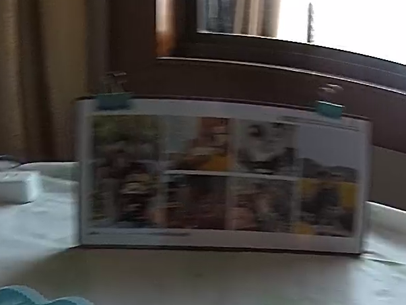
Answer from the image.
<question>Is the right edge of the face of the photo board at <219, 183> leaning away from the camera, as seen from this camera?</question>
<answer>yes</answer>
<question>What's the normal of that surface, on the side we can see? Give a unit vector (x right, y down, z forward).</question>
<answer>[0.12, -0.07, -0.99]</answer>
